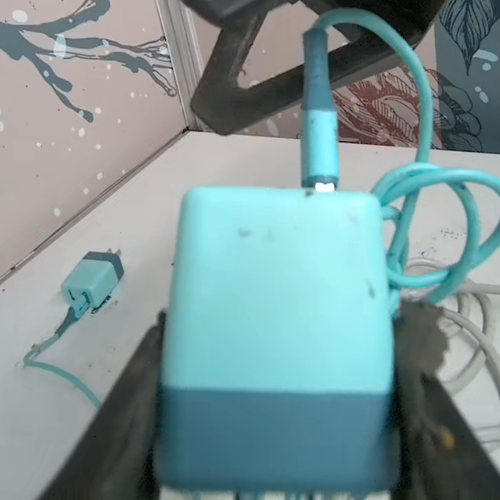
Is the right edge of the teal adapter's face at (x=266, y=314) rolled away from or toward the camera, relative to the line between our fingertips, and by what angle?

Toward the camera by 1°

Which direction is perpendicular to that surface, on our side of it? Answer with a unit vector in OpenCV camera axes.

(-0.04, -0.18, -0.98)

